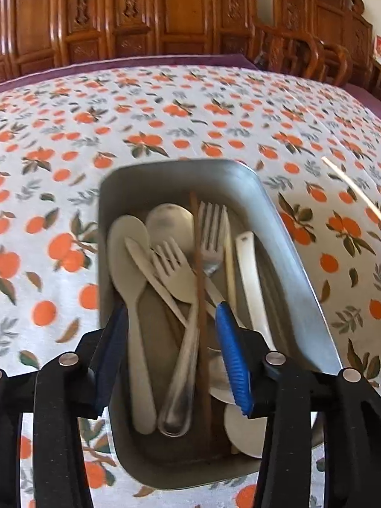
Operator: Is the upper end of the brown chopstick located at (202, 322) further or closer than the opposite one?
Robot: further
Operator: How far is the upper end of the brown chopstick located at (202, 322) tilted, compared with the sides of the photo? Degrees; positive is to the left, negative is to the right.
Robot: 2
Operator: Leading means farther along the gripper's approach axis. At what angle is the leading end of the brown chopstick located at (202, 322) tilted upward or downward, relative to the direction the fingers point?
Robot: 44° up
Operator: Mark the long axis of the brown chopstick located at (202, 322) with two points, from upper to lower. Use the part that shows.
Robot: (194, 191) and (205, 451)
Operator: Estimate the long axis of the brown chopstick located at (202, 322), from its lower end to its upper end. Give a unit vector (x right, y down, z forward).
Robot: [-0.04, -0.88, 0.47]
